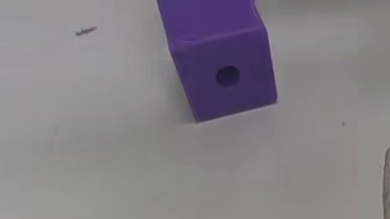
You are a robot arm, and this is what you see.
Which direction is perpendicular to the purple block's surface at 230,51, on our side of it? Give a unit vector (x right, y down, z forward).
x=0.15, y=0.65, z=-0.74
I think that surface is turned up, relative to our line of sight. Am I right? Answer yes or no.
No
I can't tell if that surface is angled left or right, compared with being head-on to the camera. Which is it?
Right
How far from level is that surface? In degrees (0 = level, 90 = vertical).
90°
